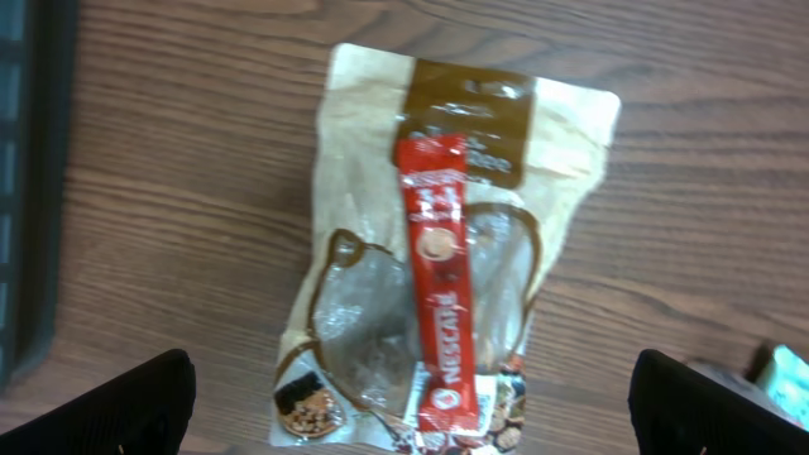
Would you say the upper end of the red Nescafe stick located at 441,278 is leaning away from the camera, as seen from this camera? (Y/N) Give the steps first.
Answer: Ends: upper 430,137; lower 453,431
Axis, lower to upper (right, down, forward): x=-0.08, y=-0.99, z=-0.11
Result: N
